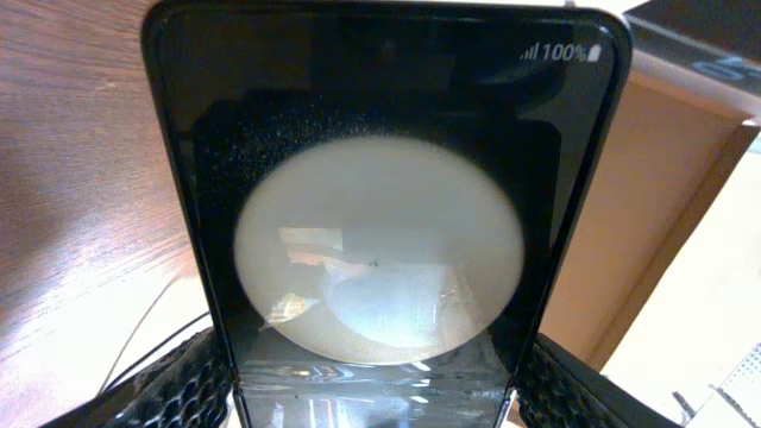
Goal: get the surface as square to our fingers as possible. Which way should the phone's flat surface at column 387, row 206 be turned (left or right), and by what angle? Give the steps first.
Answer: Normal (right, down, forward): x=-0.01, y=0.47, z=-0.88
Fingers: x=0.00, y=-0.44, z=0.90
Result: 0 degrees
